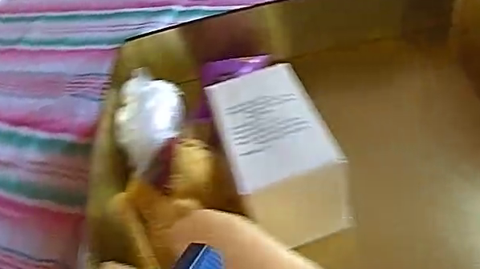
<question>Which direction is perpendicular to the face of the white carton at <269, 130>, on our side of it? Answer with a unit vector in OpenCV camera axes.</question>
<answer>(-0.22, -0.73, -0.65)</answer>
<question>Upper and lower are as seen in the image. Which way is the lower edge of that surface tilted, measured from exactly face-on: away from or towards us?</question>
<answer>towards</answer>
